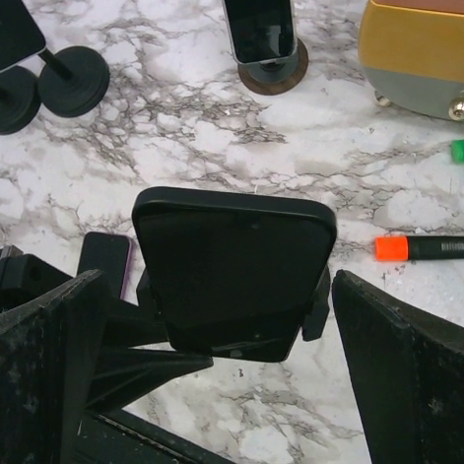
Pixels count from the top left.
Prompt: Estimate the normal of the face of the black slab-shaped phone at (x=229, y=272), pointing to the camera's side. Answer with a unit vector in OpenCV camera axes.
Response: x=-0.07, y=0.75, z=-0.66

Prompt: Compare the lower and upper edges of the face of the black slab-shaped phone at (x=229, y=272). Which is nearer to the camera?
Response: The upper edge.

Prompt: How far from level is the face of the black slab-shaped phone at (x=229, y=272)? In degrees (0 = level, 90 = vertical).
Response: 60 degrees.

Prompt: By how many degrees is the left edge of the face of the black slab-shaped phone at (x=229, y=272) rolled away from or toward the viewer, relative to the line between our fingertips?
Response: Away from the viewer by 4 degrees.

